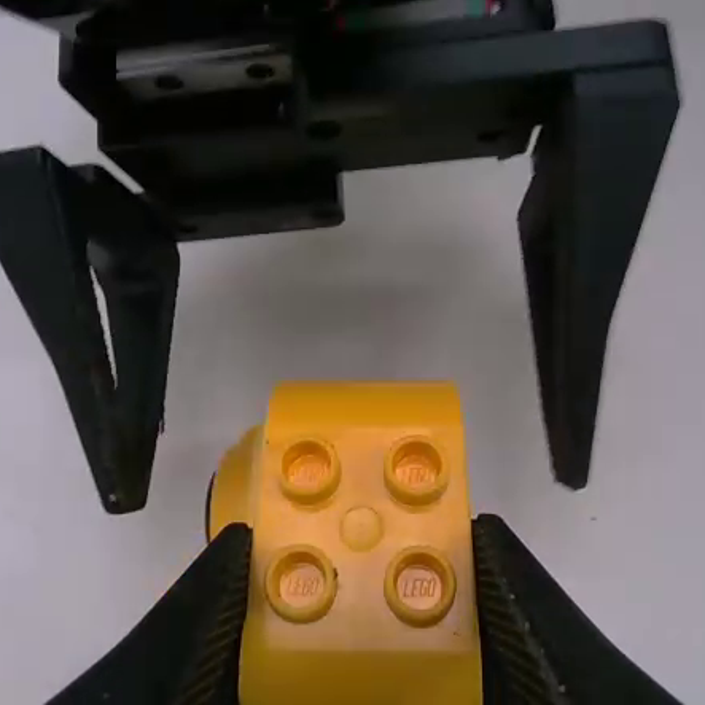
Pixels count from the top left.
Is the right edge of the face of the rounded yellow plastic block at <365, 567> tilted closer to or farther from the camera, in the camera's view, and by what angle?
1° closer
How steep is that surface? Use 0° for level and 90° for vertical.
4°
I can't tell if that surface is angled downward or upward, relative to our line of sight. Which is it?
up
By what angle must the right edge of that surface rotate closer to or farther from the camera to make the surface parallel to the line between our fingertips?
turn it 1° farther from the camera
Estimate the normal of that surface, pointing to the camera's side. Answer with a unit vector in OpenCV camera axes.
[-0.04, -0.51, -0.86]
